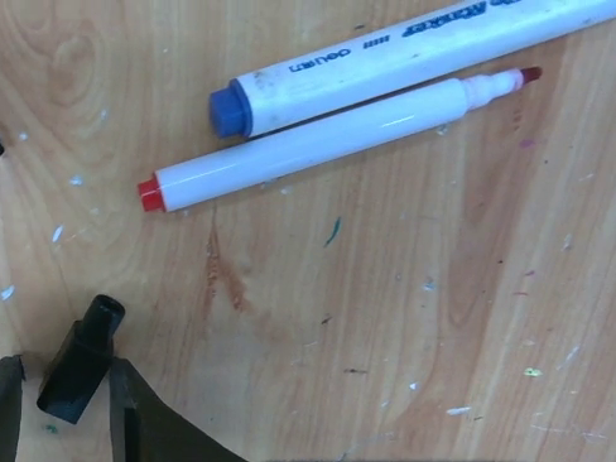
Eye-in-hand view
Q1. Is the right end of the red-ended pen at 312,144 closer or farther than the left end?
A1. Farther.

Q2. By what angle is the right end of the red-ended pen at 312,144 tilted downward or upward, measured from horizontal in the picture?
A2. 18° upward.

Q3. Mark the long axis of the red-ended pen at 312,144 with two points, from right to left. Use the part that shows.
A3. 541,72 and 141,198

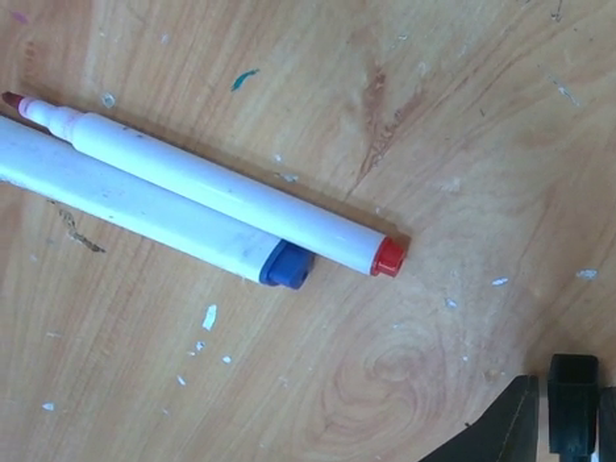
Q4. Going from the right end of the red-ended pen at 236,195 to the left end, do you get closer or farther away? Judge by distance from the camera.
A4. Farther away.

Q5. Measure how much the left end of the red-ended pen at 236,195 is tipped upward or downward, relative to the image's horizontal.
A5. 23° upward.

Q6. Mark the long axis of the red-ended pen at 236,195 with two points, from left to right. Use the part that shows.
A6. 1,97 and 401,265

